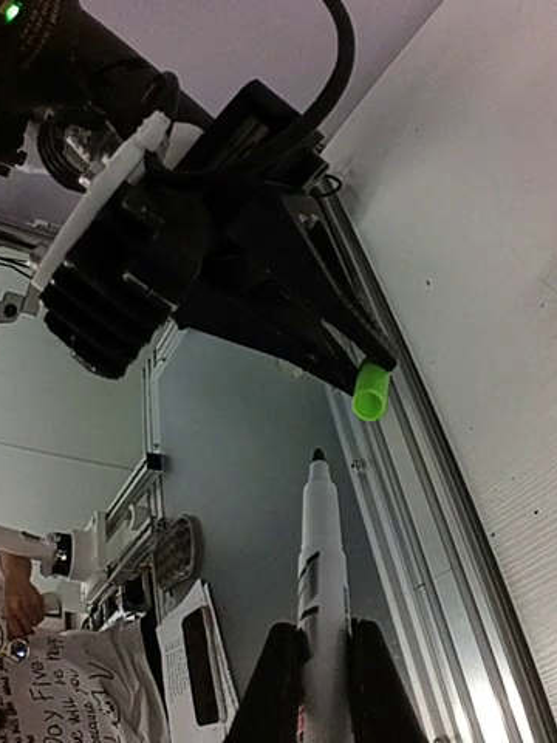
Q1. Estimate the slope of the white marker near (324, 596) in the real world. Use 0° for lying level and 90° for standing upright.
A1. 22 degrees

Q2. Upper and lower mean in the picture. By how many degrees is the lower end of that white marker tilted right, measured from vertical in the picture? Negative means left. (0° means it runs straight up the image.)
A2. 1

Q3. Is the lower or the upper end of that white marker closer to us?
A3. lower

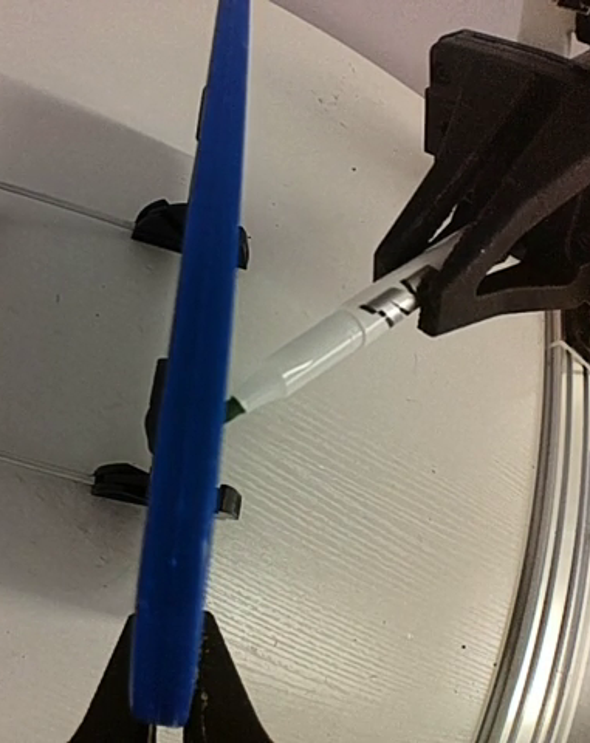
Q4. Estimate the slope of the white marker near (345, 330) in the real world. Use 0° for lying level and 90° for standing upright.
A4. 13 degrees

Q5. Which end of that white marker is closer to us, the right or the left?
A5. left

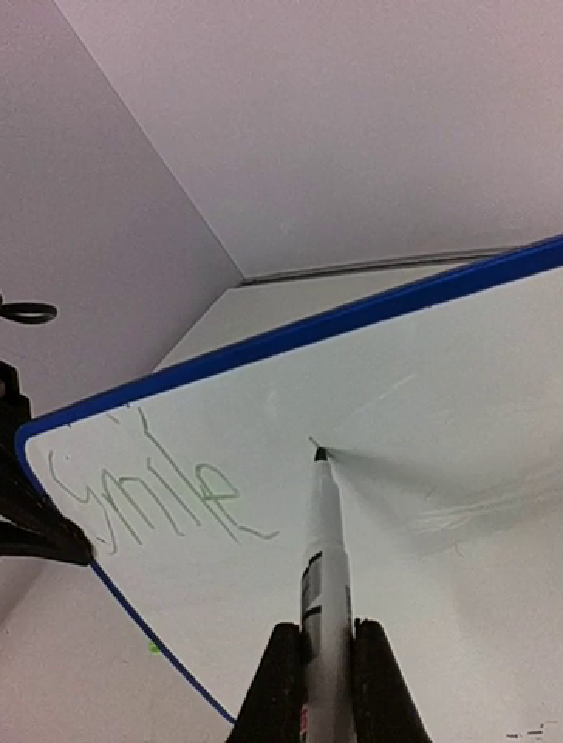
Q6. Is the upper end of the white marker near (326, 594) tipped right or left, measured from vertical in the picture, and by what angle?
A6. 1 degree left

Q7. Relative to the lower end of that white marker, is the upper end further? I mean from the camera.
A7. yes

